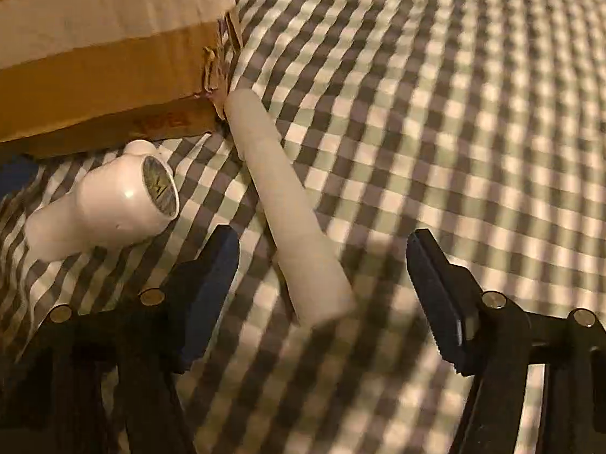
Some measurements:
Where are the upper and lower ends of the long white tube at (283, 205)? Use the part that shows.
(236, 89) and (335, 318)

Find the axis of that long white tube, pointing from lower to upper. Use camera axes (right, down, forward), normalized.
x=-0.39, y=-0.88, z=0.28

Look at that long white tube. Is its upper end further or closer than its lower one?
further

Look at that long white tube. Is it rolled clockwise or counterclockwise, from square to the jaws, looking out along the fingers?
counterclockwise

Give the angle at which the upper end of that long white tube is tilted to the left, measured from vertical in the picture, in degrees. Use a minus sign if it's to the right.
23

